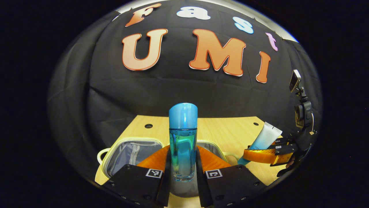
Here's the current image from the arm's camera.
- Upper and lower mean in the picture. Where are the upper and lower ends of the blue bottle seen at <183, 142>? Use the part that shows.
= <182, 102> and <185, 181>
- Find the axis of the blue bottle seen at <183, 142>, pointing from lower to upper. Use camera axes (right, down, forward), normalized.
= [-0.02, -0.99, 0.11]
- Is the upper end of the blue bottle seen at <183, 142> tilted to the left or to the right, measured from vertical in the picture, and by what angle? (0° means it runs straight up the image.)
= to the left by 2°
